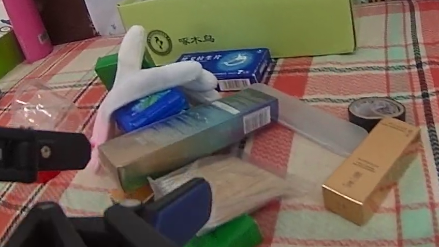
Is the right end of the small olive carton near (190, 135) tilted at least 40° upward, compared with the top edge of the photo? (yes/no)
No.
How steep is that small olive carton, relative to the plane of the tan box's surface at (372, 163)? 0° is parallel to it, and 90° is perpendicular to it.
14°.
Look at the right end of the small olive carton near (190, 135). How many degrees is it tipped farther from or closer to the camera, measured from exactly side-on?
Farther by 28°.
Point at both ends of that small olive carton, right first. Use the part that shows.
(275, 97) and (105, 172)
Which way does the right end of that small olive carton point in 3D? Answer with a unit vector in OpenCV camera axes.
x=0.78, y=-0.34, z=0.52
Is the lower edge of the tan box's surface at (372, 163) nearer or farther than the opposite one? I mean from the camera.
Nearer.
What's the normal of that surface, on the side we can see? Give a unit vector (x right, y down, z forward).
x=-0.25, y=-0.76, z=-0.60
